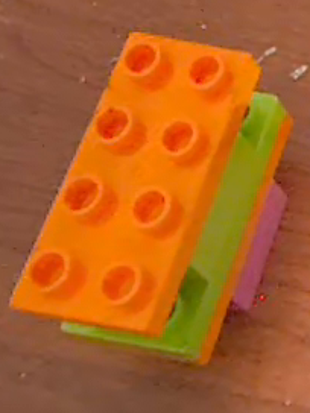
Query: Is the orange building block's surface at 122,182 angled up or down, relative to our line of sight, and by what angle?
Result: Up by 17 degrees.
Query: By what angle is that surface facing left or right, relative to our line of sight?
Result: Left by 16 degrees.
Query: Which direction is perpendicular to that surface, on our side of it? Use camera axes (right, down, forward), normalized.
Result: x=-0.25, y=-0.25, z=-0.93
